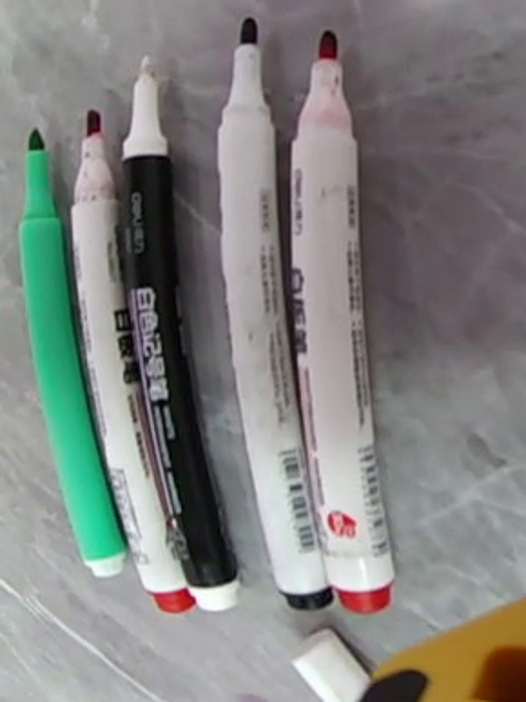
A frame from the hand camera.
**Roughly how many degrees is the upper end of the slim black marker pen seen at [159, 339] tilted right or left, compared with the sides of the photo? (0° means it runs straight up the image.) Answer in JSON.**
{"direction": "left", "degrees": 8}

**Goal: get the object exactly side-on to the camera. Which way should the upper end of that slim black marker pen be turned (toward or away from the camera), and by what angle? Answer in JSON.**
{"turn": "away", "degrees": 2}

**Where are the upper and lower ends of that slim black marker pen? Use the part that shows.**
[149, 60] and [222, 610]

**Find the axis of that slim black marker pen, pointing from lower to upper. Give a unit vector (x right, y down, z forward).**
(-0.13, -0.99, -0.05)

